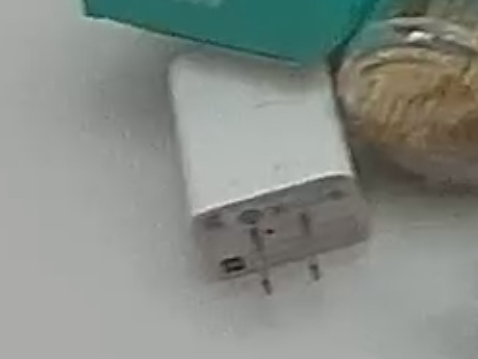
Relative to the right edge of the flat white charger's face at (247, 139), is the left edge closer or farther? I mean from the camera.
Farther

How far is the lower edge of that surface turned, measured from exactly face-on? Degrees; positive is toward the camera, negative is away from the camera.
38

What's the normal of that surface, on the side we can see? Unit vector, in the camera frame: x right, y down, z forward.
[-0.29, -0.58, -0.77]

